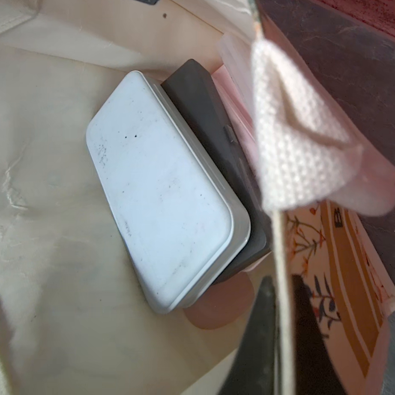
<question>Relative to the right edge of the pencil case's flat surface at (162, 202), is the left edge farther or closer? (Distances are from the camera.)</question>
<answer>Farther.</answer>
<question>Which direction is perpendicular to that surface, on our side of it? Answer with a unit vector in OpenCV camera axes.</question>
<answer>(-0.65, -0.07, -0.75)</answer>
